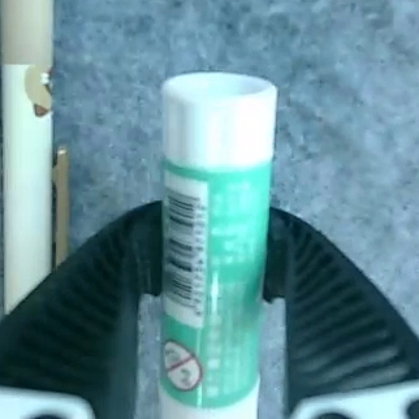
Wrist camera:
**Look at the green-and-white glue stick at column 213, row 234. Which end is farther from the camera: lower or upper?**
the lower end

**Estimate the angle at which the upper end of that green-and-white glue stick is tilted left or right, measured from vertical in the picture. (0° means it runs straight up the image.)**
right by 2 deg

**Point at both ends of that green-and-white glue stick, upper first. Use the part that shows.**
column 217, row 73 and column 208, row 418

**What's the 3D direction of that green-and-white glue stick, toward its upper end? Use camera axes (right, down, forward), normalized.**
[0.02, -0.94, -0.35]

